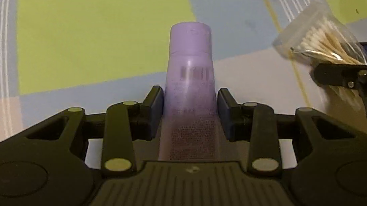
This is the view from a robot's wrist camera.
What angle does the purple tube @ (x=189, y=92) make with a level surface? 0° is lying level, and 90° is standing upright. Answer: 8°
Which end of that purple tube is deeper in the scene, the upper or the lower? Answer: upper
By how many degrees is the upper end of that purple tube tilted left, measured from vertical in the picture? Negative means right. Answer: -2
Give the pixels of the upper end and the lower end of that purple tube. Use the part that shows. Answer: (x=191, y=22) and (x=187, y=161)
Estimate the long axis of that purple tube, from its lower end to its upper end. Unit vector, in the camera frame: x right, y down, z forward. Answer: x=0.04, y=-0.96, z=0.27
